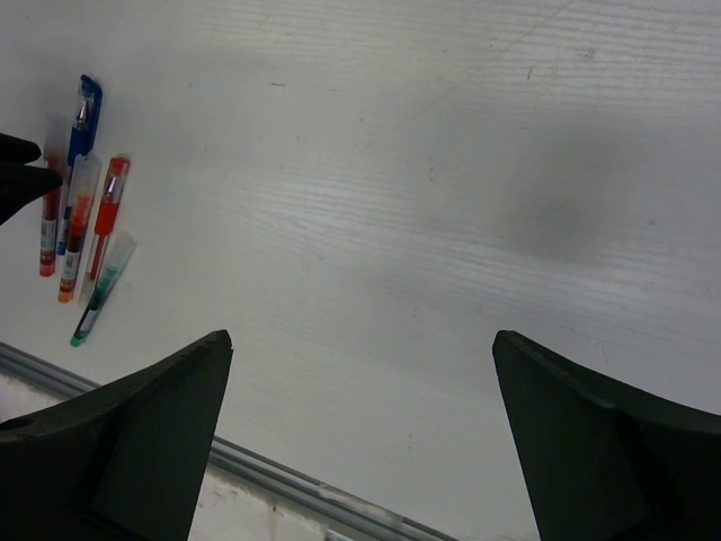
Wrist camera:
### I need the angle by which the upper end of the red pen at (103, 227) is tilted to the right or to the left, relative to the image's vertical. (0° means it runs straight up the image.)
to the right by 14 degrees

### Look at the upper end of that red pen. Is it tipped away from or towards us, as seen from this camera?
towards us

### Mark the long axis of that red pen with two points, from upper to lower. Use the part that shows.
(122, 154) and (84, 302)

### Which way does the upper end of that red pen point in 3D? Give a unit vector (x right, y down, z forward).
(0.49, -0.70, -0.51)

